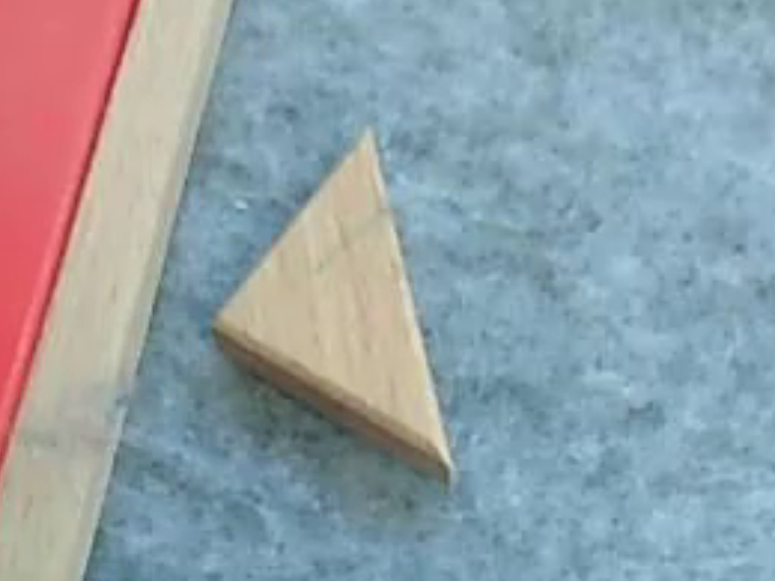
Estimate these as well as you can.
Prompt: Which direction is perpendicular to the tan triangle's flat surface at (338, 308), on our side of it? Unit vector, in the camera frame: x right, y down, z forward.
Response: (0.02, -0.49, -0.87)

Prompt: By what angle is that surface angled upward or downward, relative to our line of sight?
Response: up by 29°

